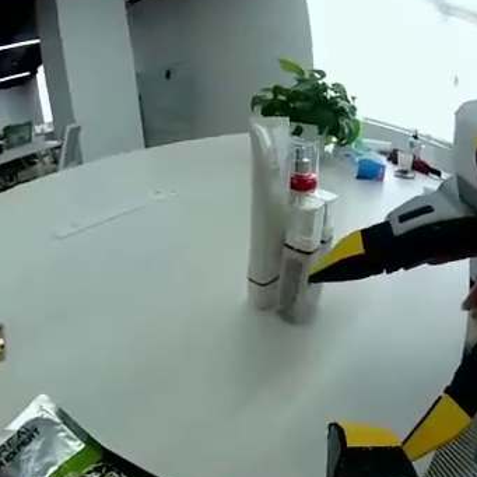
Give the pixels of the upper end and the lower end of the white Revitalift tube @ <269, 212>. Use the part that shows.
<271, 116> and <258, 308>

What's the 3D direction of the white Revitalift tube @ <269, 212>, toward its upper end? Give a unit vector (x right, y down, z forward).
[0.05, -0.90, -0.42]

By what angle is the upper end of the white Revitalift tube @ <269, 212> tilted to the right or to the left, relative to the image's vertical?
4 degrees to the right.

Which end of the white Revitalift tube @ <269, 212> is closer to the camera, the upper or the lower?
The upper end.

